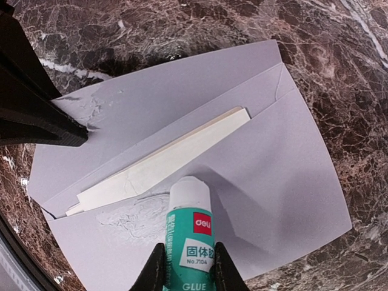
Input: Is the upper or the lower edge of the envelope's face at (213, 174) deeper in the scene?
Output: lower
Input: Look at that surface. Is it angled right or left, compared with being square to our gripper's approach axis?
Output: left
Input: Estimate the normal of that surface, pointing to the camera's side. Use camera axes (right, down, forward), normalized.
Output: [-0.19, 0.08, -0.98]
